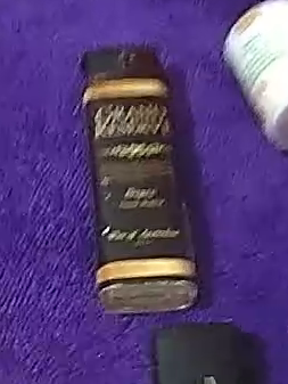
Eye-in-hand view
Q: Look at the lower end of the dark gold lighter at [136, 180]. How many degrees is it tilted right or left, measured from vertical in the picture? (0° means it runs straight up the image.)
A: right by 7 degrees
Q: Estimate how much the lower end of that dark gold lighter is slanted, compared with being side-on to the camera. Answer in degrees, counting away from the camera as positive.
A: -36
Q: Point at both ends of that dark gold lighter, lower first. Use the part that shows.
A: [150, 315] and [119, 45]
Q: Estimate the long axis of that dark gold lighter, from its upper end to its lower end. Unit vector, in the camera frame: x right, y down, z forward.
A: (0.10, 0.83, -0.55)
